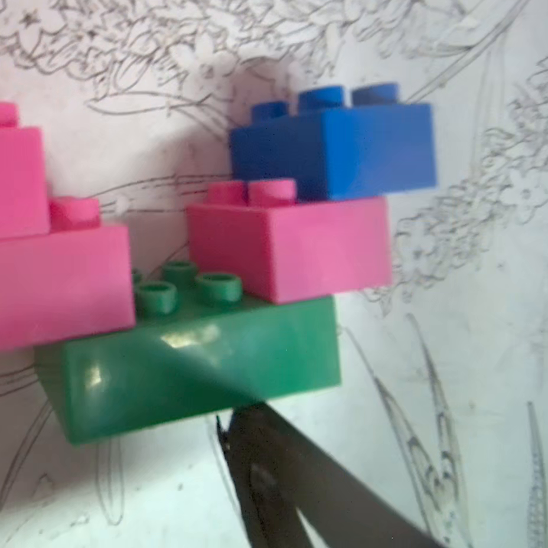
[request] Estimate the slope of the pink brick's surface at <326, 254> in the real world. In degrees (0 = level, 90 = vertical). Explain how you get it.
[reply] Normal (right, down, forward): [0.65, 0.15, -0.74]
Up: [0.67, 0.16, -0.73]
Result: 2 degrees
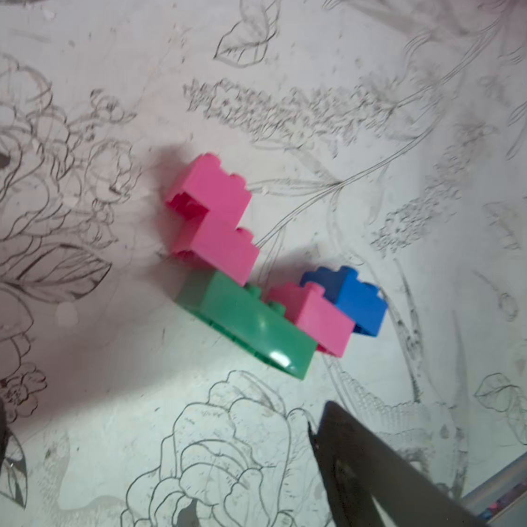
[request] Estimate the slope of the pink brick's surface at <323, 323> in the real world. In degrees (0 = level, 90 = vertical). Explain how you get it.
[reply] Normal (right, down, forward): [0.56, -0.01, -0.83]
Up: [0.56, -0.04, -0.83]
Result: 2 degrees
